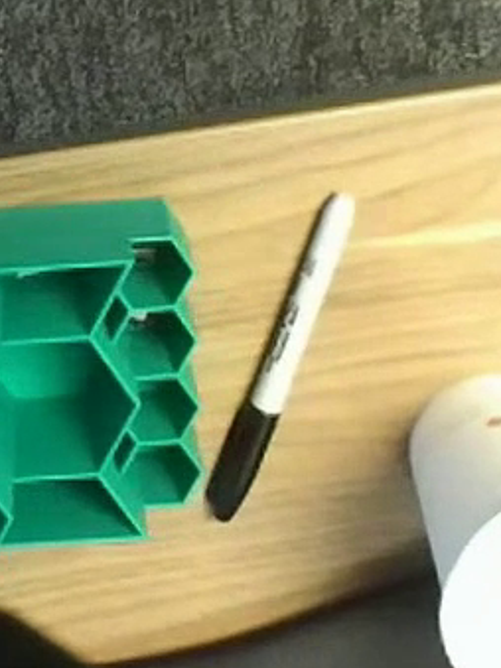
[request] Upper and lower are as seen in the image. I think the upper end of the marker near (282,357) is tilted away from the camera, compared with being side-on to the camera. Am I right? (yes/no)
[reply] no
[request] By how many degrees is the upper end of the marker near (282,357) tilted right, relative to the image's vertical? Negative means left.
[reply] 22
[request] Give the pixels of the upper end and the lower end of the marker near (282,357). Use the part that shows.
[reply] (348,196) and (216,518)
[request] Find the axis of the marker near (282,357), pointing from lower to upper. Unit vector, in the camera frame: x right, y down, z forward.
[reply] (0.35, -0.88, -0.33)
